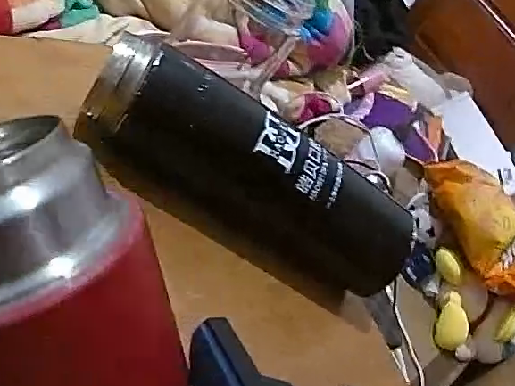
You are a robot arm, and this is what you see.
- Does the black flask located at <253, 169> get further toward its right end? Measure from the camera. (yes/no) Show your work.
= Ends: right <402, 272>; left <96, 74>
Axis, left to right (right, down, forward): (0.80, 0.50, 0.35)
Result: Yes.
